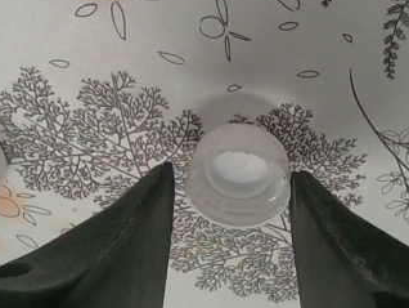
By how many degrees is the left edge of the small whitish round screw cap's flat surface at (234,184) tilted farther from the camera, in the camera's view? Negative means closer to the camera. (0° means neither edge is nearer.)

4

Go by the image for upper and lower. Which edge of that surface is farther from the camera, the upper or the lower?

Lower.

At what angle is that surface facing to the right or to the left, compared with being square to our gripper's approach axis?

5 degrees left.

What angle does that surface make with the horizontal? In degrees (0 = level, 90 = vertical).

28 degrees.

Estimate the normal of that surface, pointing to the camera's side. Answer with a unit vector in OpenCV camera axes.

(-0.12, 0.17, -0.98)

